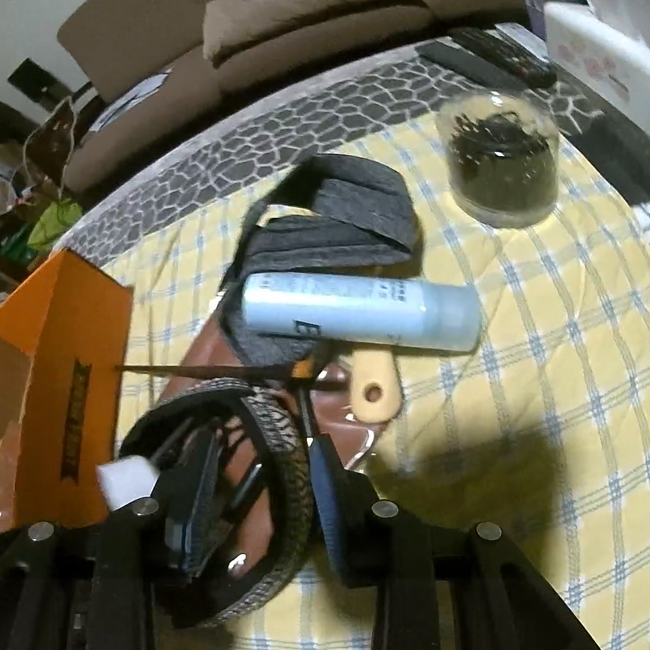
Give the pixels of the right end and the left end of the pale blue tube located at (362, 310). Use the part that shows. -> (481, 322) and (242, 301)
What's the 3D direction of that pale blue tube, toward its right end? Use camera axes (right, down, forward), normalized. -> (0.99, 0.08, -0.08)
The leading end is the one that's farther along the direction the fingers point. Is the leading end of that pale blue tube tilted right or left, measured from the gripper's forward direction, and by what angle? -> left by 74°
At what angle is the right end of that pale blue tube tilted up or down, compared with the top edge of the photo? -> down by 5°
